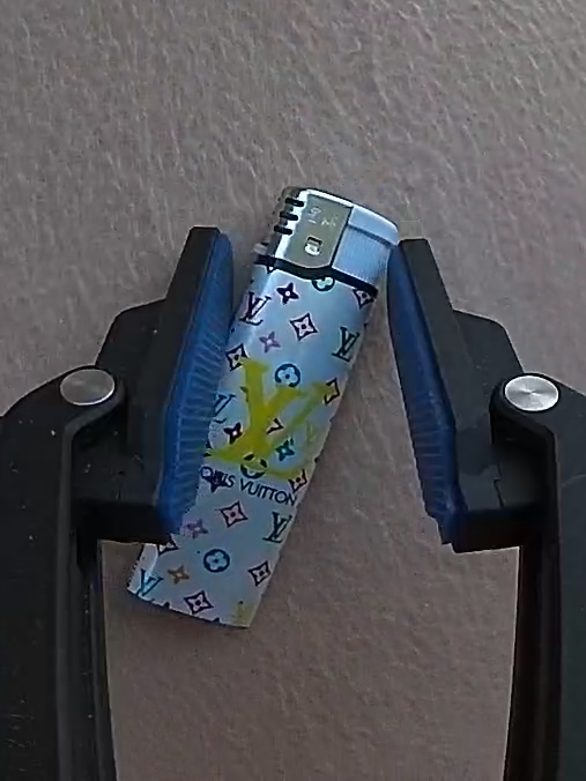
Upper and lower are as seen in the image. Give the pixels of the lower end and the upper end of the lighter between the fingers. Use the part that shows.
205,622 and 336,195

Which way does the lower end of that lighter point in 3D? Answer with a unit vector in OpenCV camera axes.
x=-0.28, y=0.95, z=0.12

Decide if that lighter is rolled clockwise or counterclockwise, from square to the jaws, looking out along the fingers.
clockwise

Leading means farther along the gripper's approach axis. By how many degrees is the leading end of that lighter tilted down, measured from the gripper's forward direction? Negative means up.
-56

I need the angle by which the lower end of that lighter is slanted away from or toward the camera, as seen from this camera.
10 deg away

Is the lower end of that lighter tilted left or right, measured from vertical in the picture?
left

